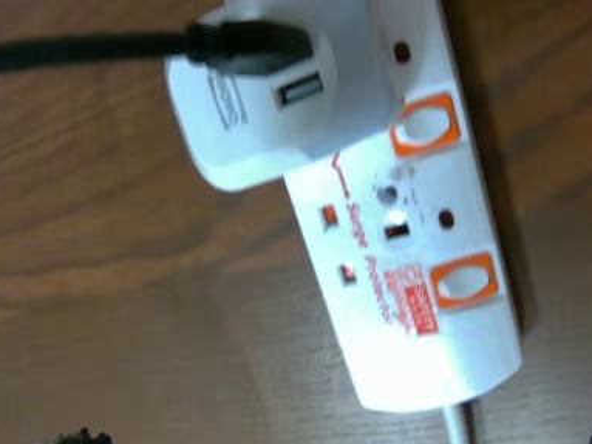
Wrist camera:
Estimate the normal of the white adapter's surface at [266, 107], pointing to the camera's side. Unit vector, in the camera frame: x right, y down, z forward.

x=-0.37, y=0.28, z=-0.89

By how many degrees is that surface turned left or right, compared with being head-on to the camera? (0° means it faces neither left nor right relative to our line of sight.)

25 degrees left.

